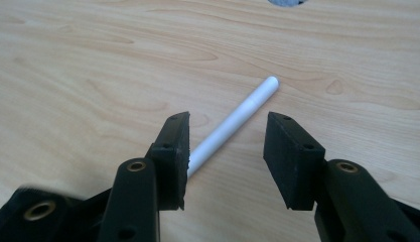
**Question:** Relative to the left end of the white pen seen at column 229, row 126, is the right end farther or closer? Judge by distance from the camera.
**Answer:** farther

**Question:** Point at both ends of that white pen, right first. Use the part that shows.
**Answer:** column 277, row 79 and column 183, row 173

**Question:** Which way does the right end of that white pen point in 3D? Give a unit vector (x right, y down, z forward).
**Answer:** [0.71, -0.69, 0.17]

